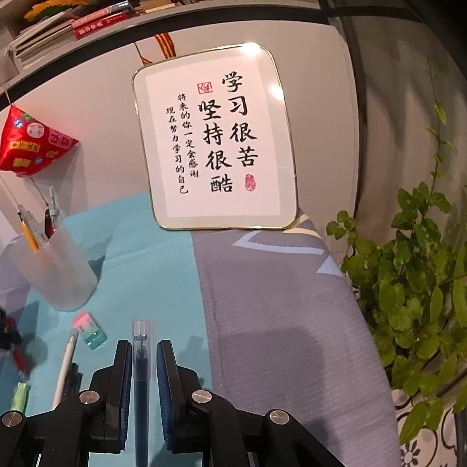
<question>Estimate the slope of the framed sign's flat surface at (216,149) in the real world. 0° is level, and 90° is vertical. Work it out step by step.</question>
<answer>Normal (right, down, forward): x=-0.16, y=0.22, z=-0.96
Up: x=-0.11, y=-0.79, z=-0.61
Result: 65 degrees</answer>
